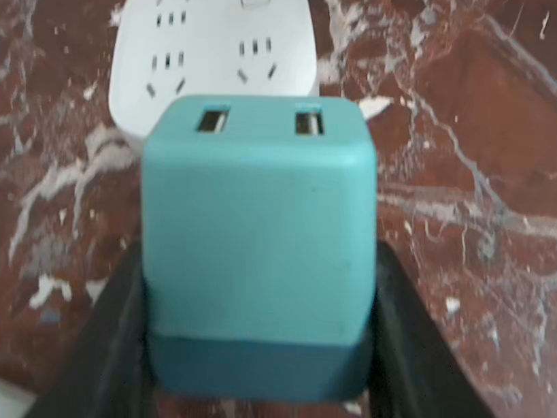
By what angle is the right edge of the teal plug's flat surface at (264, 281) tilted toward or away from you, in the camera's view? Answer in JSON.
{"direction": "toward", "degrees": 6}
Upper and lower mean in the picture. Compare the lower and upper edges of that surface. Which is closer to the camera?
upper
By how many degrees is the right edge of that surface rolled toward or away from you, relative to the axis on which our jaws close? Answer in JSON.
{"direction": "toward", "degrees": 5}
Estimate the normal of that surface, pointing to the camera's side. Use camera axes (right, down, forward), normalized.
[-0.06, 0.46, -0.88]
